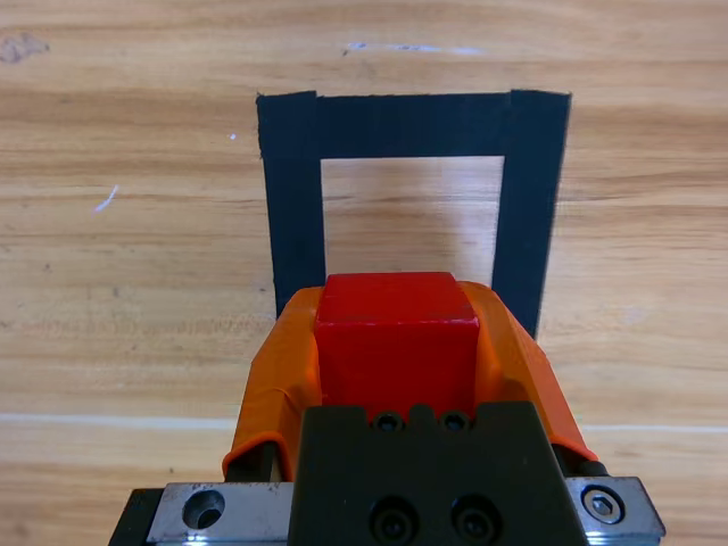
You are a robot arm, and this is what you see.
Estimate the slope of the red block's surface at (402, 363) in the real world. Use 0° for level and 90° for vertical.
3 deg
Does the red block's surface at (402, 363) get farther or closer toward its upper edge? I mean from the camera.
Closer
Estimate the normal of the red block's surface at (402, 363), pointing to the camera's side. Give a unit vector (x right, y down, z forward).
[-0.03, 0.29, -0.96]
